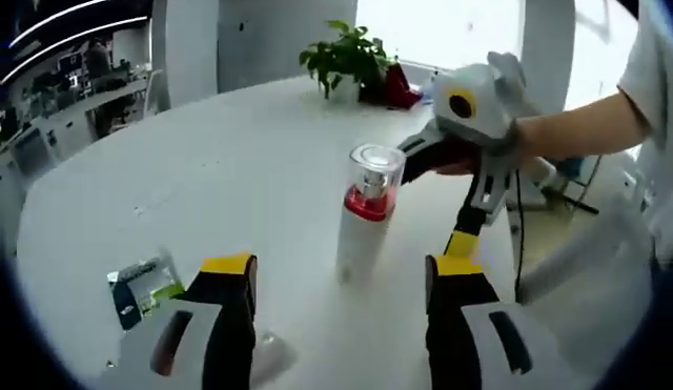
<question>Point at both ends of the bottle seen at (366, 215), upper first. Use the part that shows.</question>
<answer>(380, 146) and (349, 283)</answer>
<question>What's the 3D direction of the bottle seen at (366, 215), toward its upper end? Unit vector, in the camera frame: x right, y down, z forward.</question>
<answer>x=0.10, y=-0.83, z=-0.55</answer>
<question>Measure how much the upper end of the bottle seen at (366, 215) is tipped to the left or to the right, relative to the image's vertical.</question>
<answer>Right by 13 deg.</answer>
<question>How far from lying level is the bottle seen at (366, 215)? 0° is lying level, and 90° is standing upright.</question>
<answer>85 deg.</answer>
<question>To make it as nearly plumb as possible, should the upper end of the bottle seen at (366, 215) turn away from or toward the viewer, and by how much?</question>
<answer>Turn it toward the viewer by 5 deg.</answer>
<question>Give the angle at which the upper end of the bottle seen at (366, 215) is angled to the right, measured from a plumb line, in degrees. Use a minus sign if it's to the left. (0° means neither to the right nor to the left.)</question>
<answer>1</answer>
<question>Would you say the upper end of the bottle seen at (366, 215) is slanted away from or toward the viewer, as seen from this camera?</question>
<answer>Toward.</answer>
